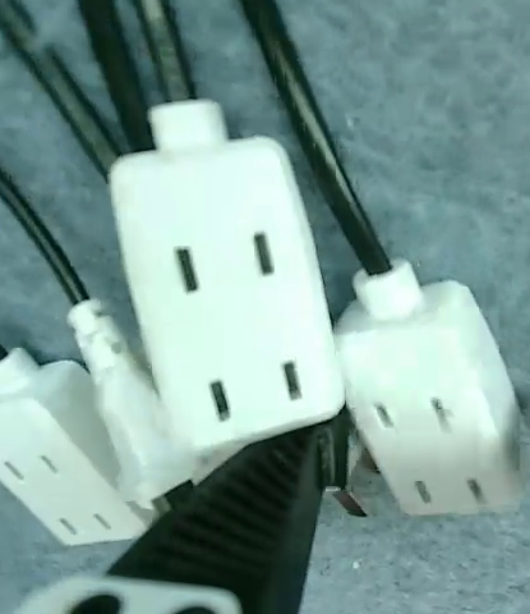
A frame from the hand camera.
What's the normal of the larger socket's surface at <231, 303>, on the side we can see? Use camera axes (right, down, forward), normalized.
(-0.06, 0.18, -0.98)

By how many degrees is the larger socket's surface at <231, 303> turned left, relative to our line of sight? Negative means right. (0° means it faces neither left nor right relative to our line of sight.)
7

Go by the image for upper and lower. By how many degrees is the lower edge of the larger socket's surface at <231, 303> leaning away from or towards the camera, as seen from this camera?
Away from the camera by 10°.

